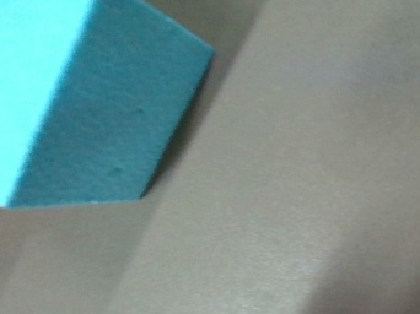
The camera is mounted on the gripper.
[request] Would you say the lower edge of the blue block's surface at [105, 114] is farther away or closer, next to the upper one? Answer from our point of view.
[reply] Farther away
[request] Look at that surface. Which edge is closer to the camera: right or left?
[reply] Left
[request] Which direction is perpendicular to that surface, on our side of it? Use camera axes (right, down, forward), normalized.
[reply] x=0.79, y=0.49, z=-0.36
